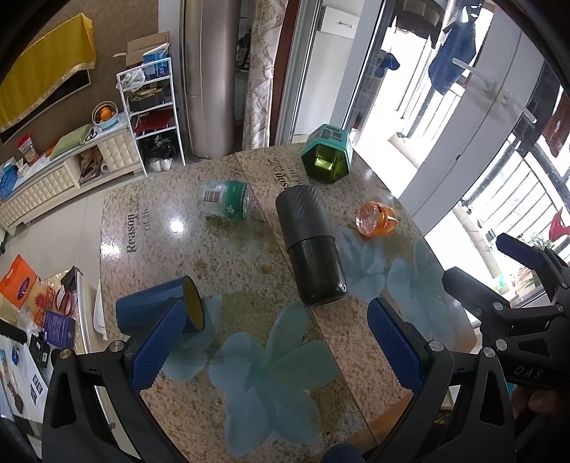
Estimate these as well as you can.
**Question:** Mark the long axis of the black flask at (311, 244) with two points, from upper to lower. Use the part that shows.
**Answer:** (298, 185) and (322, 304)

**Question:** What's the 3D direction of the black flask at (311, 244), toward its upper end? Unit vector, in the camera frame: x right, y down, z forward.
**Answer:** [-0.15, -0.91, 0.39]

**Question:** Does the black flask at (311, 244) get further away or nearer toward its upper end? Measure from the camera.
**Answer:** Further away.

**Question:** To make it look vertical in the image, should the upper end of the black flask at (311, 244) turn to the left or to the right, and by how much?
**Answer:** Turn it right by 12 degrees.

